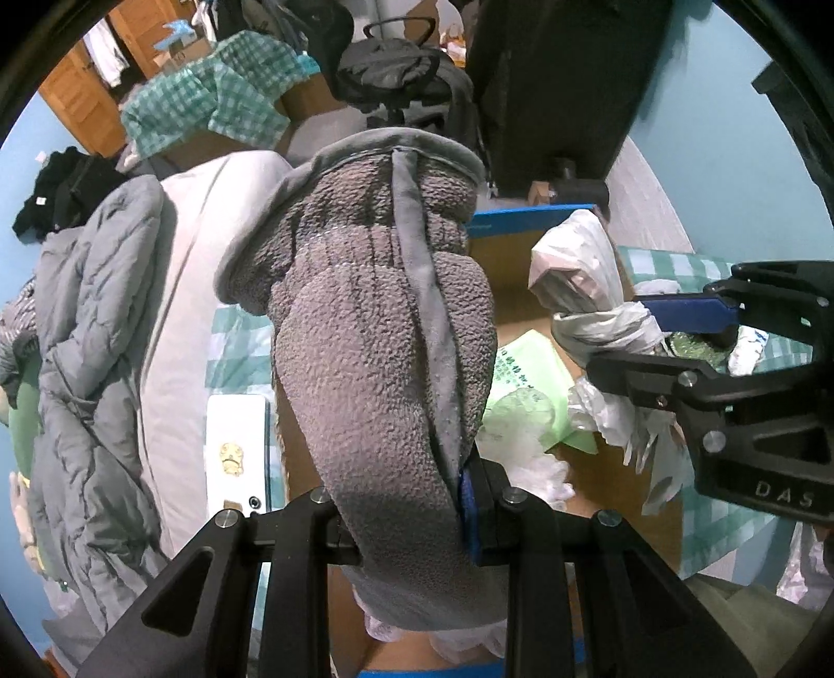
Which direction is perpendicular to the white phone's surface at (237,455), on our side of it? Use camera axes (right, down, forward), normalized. [-0.05, -0.31, -0.95]
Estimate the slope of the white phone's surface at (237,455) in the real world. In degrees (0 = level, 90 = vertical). 2 degrees
